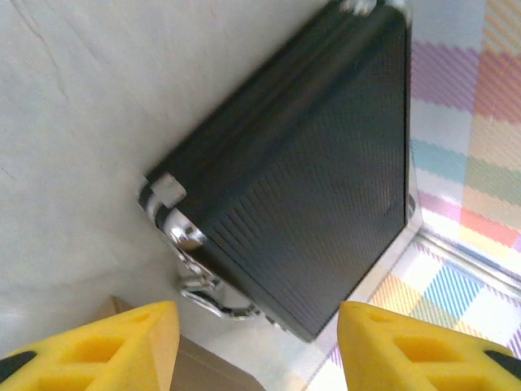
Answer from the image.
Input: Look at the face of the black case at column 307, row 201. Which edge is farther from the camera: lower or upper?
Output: The lower edge
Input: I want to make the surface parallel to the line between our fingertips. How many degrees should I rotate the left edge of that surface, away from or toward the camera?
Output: Turn it 40° away from the camera
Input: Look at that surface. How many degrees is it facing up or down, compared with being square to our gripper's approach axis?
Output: 11° down
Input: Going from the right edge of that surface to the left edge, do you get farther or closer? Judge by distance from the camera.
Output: Closer
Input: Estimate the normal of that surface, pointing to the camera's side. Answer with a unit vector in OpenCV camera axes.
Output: (0.65, 0.45, -0.61)
